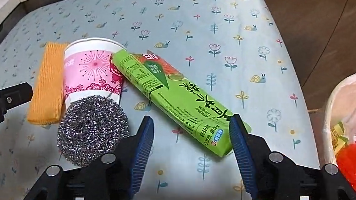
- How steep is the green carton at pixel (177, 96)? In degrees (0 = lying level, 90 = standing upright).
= 1°
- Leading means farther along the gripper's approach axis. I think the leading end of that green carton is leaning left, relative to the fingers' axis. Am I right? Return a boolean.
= true
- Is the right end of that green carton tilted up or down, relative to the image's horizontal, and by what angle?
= down by 39°
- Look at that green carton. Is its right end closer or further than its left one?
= closer
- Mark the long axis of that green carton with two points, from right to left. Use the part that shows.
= (236, 143) and (119, 47)
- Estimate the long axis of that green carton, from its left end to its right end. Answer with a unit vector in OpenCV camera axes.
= [0.68, 0.57, -0.46]
